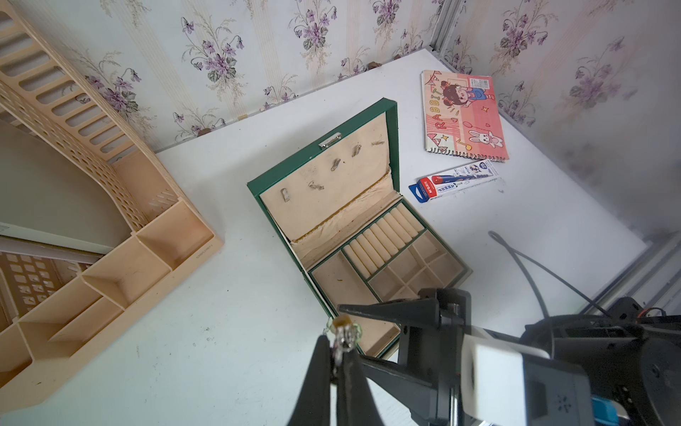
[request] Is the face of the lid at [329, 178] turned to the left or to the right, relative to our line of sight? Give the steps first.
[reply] Normal (right, down, forward): (0.59, 0.52, -0.62)
Result: To the right
